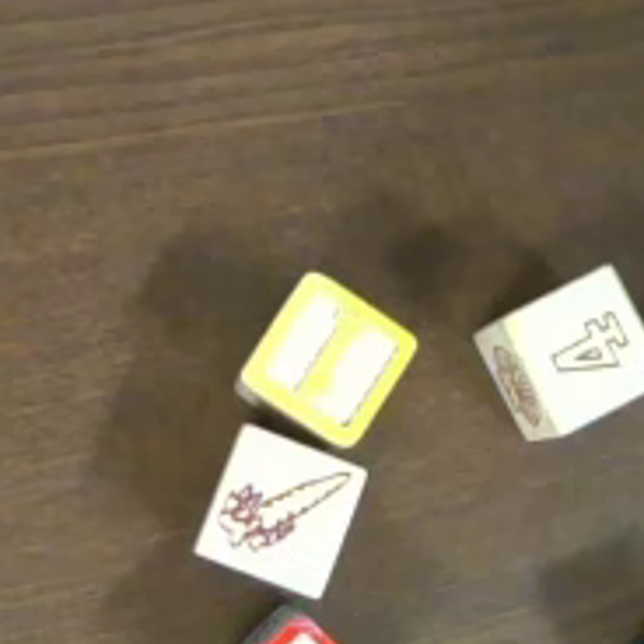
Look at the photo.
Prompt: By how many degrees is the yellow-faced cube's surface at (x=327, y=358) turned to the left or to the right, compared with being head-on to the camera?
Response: 7° right

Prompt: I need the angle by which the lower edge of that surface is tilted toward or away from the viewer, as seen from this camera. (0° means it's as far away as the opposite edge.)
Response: 6° toward

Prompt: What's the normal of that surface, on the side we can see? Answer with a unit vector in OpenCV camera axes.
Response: [0.11, -0.14, -0.98]

